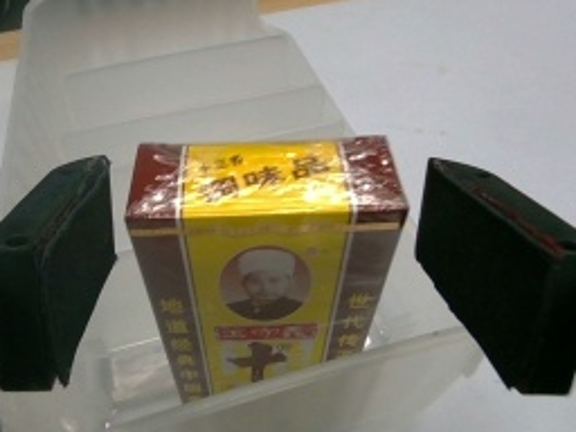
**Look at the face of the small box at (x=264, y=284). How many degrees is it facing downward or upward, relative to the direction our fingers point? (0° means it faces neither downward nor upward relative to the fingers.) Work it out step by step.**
Normal (right, down, forward): (0.13, 0.72, -0.68)
Fingers: (-0.12, -0.42, 0.90)
Result: Down by 21°.

